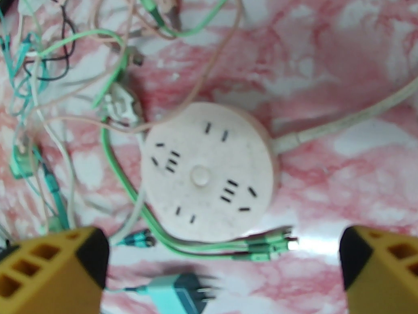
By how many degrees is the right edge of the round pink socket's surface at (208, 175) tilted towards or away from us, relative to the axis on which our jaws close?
20 deg towards
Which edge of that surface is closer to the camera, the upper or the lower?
Upper
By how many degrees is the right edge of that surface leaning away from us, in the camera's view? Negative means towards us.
-24
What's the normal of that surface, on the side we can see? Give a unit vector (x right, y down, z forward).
x=-0.40, y=0.14, z=-0.91
